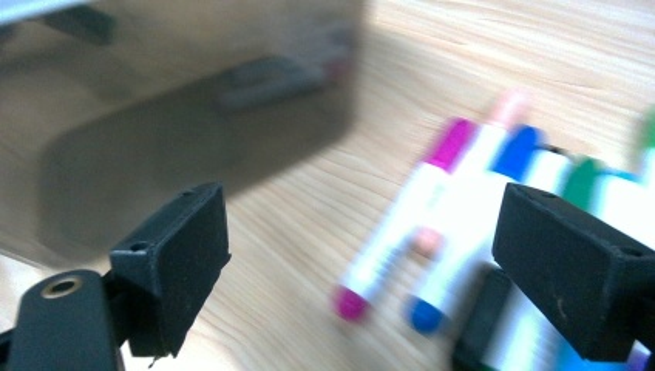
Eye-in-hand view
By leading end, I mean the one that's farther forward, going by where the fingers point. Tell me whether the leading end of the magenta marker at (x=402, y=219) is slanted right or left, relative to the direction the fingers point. Right.
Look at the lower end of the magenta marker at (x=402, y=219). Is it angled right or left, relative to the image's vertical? Left.
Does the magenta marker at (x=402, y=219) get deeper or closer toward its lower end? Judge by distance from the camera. Closer.
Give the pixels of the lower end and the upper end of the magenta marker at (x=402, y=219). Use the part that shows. (x=339, y=315) and (x=466, y=120)
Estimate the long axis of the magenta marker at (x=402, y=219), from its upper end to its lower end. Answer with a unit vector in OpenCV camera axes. x=-0.57, y=0.70, z=-0.43
